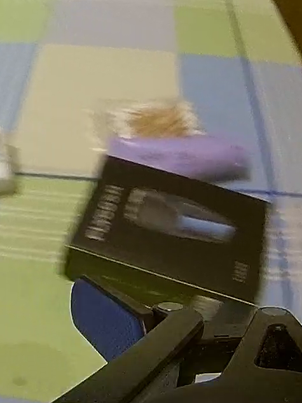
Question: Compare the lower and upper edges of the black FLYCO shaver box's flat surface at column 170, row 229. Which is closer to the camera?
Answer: lower

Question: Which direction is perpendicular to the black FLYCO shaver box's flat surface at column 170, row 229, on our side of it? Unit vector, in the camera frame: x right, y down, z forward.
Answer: x=0.14, y=-0.59, z=-0.80

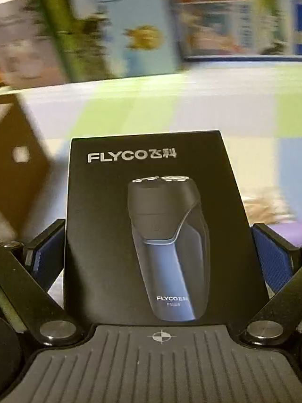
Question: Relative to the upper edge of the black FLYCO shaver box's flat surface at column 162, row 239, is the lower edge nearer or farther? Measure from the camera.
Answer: nearer

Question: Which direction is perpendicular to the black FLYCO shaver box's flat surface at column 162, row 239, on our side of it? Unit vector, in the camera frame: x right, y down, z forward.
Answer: x=-0.03, y=-0.56, z=-0.83

